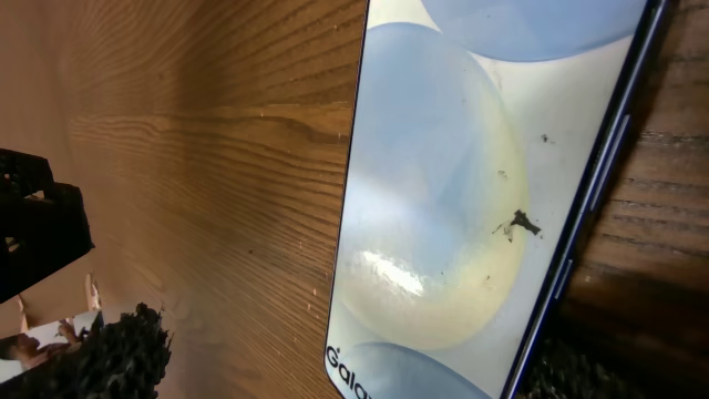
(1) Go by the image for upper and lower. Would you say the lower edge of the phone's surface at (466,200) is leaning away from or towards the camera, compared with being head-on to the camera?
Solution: Away.
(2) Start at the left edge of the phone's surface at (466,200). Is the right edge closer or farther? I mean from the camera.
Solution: Closer.
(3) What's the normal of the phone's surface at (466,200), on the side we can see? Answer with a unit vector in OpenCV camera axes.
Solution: (-0.72, 0.17, -0.68)
